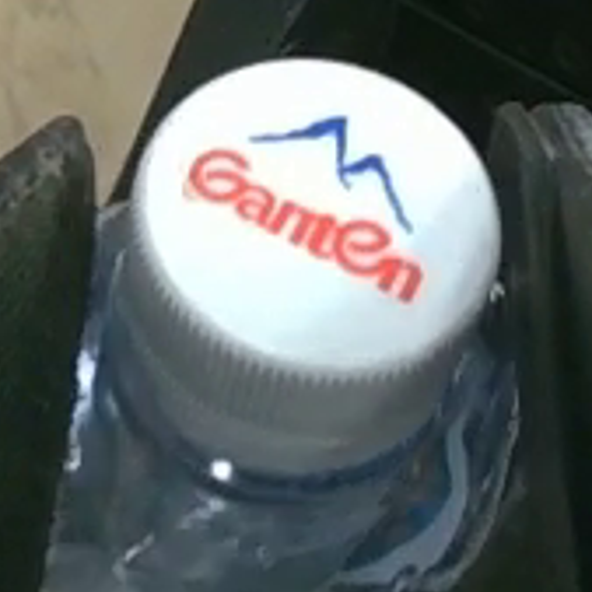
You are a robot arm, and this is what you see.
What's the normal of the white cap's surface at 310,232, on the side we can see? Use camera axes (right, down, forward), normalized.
x=0.13, y=-0.42, z=-0.90
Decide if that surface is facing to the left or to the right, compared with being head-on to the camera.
To the right
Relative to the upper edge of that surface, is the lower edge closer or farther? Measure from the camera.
Closer
